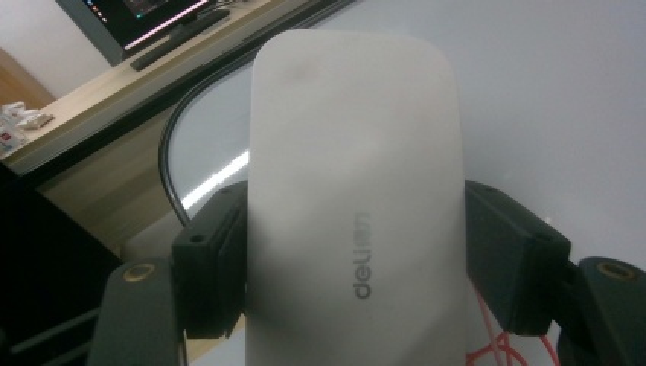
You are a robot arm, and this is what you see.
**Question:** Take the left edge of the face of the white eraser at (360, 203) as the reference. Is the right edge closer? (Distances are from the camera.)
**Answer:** no

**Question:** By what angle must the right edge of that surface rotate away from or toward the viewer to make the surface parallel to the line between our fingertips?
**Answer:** turn it 6 degrees toward the viewer

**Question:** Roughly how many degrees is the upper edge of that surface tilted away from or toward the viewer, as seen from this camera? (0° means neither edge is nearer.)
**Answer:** 4 degrees away from the viewer

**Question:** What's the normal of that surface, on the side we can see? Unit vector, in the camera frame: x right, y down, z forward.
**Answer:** [0.11, -0.14, -0.98]

